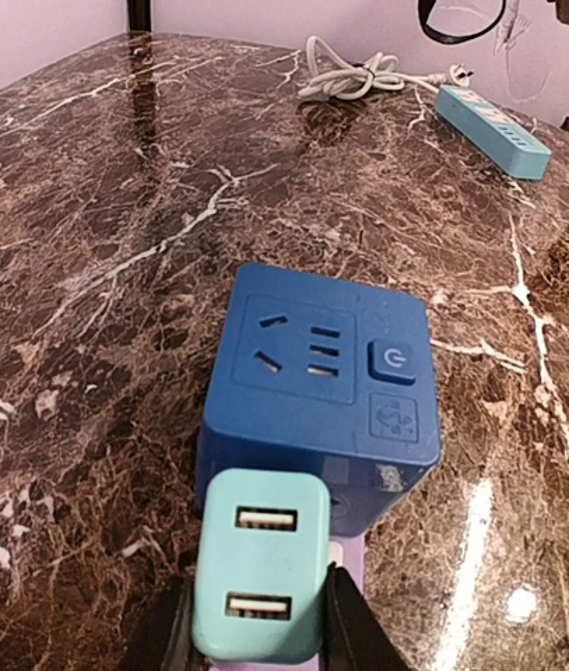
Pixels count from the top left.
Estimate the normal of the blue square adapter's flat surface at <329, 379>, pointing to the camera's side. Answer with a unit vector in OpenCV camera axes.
[0.14, -0.61, -0.78]

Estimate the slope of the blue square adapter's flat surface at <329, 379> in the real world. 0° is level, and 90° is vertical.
3°.

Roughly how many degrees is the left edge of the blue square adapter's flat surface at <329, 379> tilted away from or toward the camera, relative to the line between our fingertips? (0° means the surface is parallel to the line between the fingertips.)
6° toward the camera.

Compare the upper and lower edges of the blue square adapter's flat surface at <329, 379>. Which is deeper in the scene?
The upper edge.

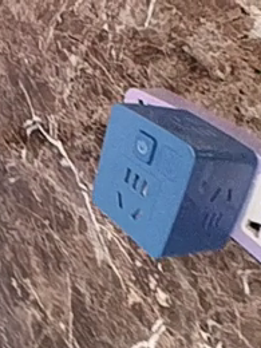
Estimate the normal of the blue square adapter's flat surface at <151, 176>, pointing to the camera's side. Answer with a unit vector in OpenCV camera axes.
[-0.69, 0.05, -0.72]

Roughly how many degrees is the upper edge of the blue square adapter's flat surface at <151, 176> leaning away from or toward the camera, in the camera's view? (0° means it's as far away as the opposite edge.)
4° toward the camera.

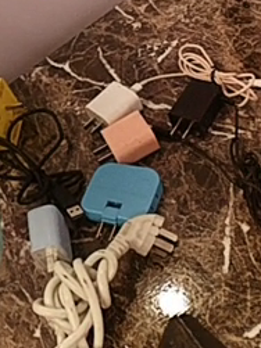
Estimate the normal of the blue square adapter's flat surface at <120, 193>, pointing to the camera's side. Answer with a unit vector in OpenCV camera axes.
[-0.29, -0.54, -0.79]

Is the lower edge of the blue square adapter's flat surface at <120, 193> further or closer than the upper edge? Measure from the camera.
Closer.

